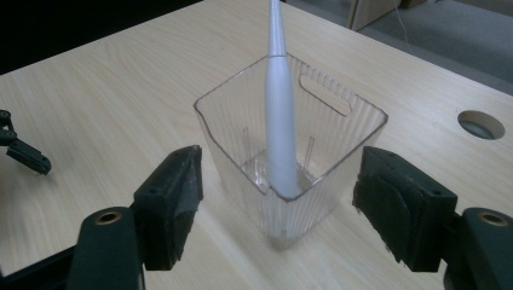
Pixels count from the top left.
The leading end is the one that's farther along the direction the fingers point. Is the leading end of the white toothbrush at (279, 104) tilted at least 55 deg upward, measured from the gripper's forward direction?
Yes
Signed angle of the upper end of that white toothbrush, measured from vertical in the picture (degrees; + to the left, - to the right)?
3
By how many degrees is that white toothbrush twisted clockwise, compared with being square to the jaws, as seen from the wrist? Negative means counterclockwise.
-3
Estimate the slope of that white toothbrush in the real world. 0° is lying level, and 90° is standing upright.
40 deg
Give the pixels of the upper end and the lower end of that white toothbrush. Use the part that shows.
(275, 0) and (284, 198)
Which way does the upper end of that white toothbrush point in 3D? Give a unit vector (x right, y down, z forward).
[-0.05, -1.00, -0.02]
